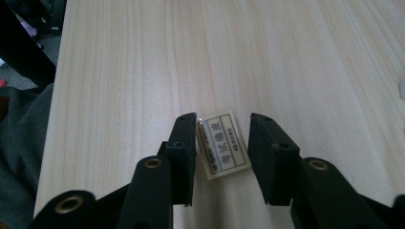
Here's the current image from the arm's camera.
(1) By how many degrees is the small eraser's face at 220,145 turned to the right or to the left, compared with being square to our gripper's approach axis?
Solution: Left by 7°
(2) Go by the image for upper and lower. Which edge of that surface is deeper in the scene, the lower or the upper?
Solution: Upper
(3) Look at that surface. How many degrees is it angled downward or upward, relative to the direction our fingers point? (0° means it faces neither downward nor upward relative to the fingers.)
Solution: Up by 35°
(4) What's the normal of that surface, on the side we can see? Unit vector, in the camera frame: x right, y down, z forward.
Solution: (-0.09, -0.30, -0.95)
